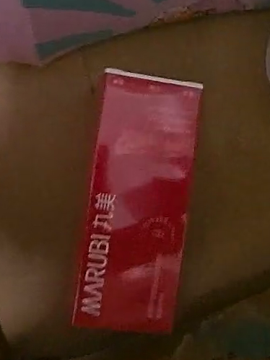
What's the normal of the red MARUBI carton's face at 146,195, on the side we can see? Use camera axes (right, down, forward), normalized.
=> x=0.13, y=0.06, z=-0.99
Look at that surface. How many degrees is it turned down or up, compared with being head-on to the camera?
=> Down by 5 deg
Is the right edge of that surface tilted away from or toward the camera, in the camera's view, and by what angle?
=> Away by 9 deg
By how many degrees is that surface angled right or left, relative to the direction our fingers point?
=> Right by 6 deg
